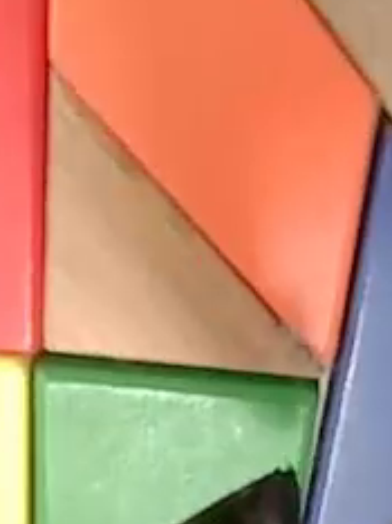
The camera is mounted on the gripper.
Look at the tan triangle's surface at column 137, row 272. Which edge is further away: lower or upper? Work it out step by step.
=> Normal (right, down, forward): x=-0.06, y=0.46, z=-0.88
Result: Lower
